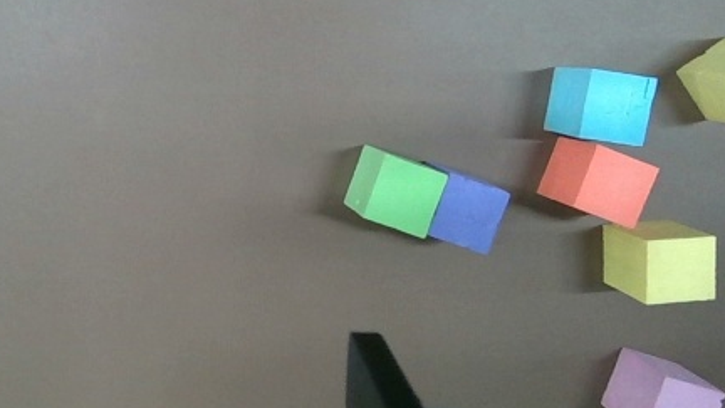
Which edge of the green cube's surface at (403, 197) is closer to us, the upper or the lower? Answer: upper
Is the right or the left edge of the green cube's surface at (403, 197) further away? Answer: right
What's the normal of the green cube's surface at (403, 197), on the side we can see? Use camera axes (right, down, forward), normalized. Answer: x=0.26, y=0.21, z=-0.94
